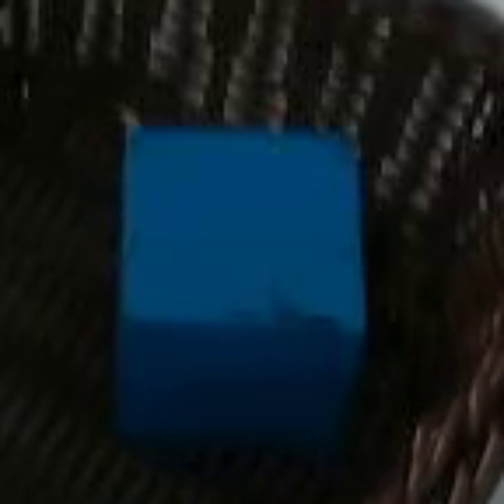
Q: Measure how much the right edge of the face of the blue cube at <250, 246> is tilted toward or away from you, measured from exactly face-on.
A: 6 degrees away
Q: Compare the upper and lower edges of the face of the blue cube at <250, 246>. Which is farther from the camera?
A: upper
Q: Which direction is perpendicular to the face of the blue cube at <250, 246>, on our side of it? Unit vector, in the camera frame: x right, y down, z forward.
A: (0.09, -0.55, -0.83)
